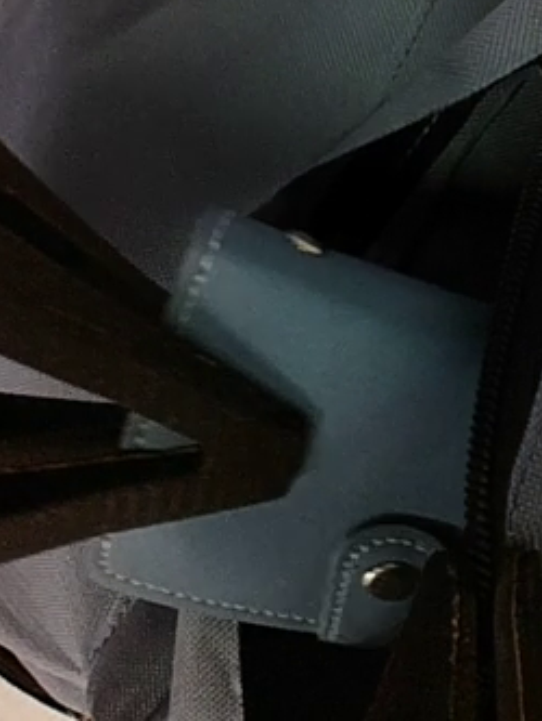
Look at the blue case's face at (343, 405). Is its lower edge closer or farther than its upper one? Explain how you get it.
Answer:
Normal (right, down, forward): [0.03, 0.29, -0.96]
Result: farther
